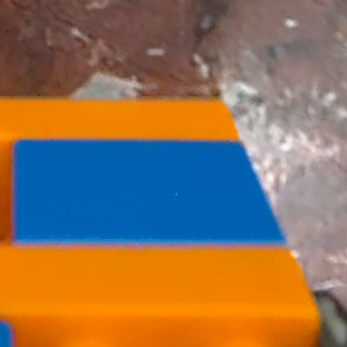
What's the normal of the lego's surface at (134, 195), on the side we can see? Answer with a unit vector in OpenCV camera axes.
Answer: (0.07, -0.78, -0.62)
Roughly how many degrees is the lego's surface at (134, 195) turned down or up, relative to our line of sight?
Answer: Up by 50 deg
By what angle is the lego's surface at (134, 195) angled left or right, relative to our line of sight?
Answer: Right by 4 deg
